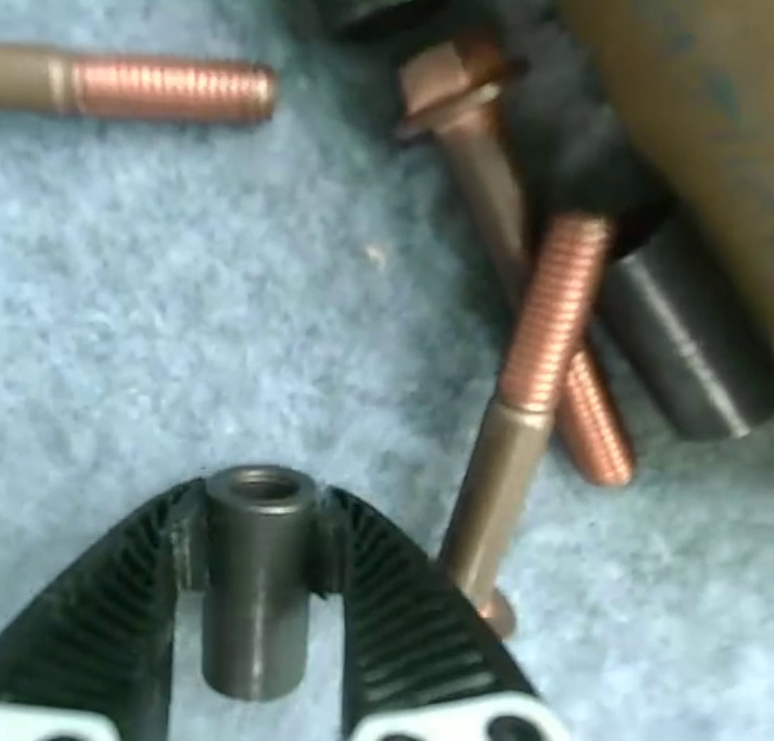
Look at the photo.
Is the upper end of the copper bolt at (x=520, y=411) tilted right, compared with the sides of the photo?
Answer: Yes.
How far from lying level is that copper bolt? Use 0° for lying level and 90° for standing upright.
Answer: 3°.
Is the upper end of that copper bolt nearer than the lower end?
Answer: Yes.
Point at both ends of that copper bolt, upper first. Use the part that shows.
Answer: (x=592, y=215) and (x=451, y=602)
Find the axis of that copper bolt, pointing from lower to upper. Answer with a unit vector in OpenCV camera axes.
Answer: (0.27, -0.93, -0.26)
